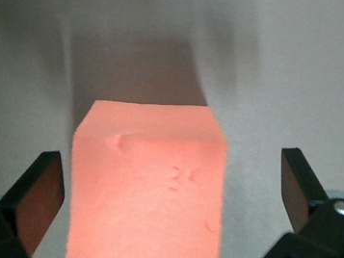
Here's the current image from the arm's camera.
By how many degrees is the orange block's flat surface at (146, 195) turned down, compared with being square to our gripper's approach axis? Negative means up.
-4
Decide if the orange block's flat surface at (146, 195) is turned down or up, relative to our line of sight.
down
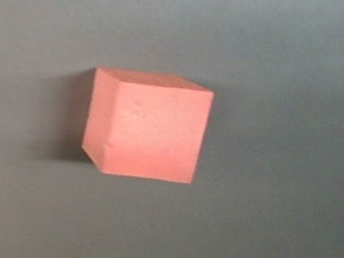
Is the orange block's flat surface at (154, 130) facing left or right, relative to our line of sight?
right
